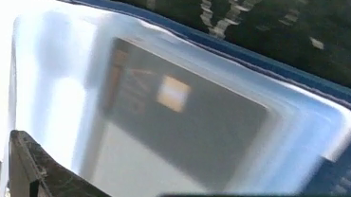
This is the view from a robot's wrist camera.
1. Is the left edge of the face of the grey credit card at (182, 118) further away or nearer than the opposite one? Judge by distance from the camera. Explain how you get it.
Normal (right, down, forward): (-0.44, 0.37, -0.82)
Result: Further away.
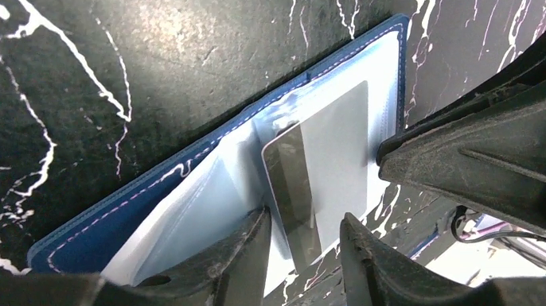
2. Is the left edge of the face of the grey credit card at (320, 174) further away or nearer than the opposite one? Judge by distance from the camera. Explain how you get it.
Normal (right, down, forward): (0.60, 0.40, -0.69)
Result: Nearer.
